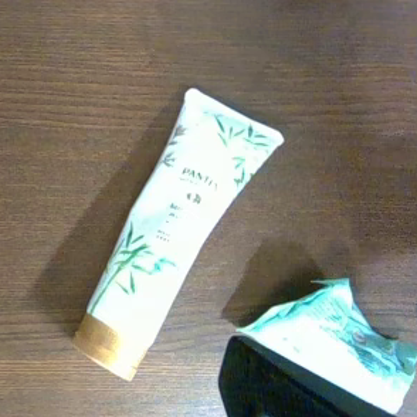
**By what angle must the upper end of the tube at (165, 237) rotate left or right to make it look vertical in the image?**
Turn it 28° left.

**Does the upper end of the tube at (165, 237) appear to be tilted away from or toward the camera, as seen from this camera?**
Away from the camera.

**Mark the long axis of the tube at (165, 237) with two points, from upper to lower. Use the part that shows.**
(235, 104) and (97, 363)

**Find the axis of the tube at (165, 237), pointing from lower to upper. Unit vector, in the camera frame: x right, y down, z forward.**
x=0.40, y=-0.85, z=0.35

